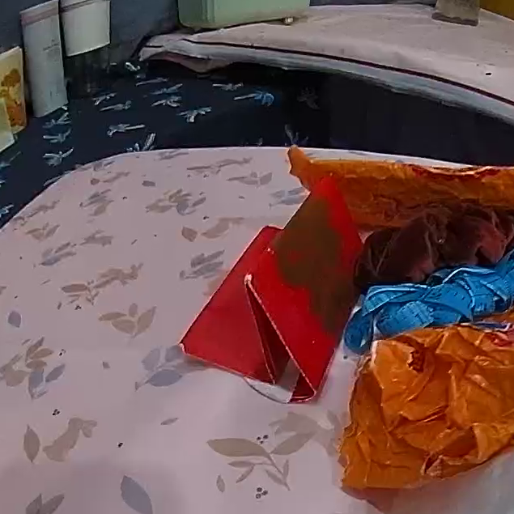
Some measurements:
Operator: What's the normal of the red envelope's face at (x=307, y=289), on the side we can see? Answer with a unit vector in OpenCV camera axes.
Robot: (0.77, -0.23, -0.59)
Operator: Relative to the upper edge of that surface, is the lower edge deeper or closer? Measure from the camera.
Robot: Closer.
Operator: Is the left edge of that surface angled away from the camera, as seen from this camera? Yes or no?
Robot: No.
